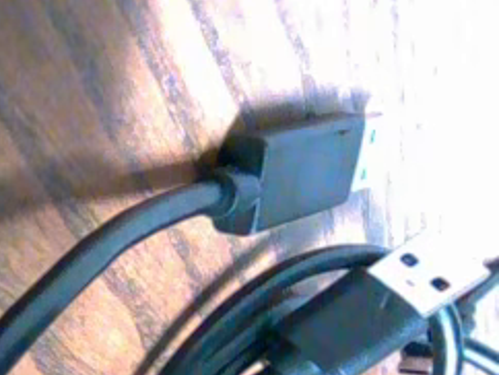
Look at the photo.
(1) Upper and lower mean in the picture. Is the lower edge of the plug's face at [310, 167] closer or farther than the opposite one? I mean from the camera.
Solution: Farther.
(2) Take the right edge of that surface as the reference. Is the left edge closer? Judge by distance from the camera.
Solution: Yes.
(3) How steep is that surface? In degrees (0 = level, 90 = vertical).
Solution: 3°.
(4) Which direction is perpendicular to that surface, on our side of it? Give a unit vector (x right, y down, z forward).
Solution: (0.85, 0.26, -0.45)
